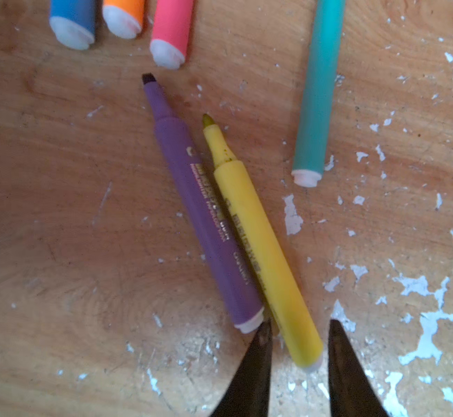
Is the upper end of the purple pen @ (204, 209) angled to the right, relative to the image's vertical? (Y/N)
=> N
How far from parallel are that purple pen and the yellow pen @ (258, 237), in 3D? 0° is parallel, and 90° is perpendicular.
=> 3 degrees
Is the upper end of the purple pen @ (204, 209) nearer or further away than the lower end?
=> further away
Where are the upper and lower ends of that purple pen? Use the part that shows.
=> (146, 73) and (255, 328)
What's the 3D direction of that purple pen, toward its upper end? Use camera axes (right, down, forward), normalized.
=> (-0.41, -0.91, 0.10)
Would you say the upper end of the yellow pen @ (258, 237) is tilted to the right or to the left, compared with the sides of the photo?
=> left
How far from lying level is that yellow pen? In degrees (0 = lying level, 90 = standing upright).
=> 3 degrees
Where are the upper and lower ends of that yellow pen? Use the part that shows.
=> (204, 114) and (316, 369)
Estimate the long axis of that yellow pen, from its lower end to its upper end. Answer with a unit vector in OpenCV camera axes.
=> (-0.41, -0.90, 0.15)
